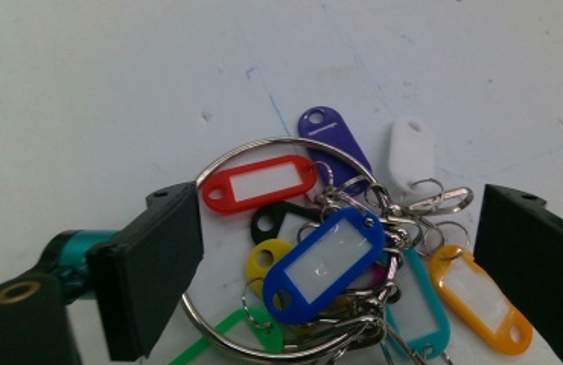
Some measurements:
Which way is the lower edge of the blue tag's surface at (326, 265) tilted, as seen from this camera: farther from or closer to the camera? closer
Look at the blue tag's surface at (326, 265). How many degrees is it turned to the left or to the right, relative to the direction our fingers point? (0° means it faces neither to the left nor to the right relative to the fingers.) left by 12°
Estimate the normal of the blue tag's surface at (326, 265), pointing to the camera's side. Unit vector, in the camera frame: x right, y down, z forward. [-0.23, -0.39, -0.89]
